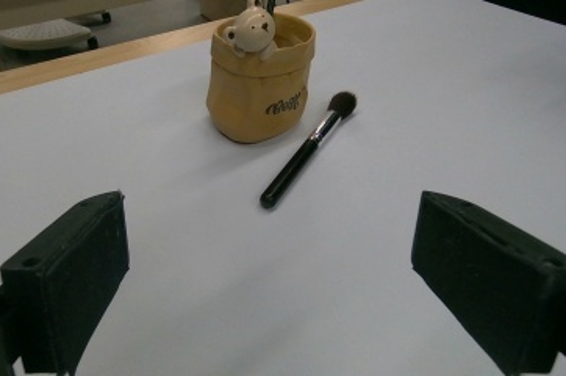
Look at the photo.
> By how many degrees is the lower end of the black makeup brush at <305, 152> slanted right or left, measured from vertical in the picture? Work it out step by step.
Ends: lower <262, 206>; upper <352, 93>
Result: left by 38 deg
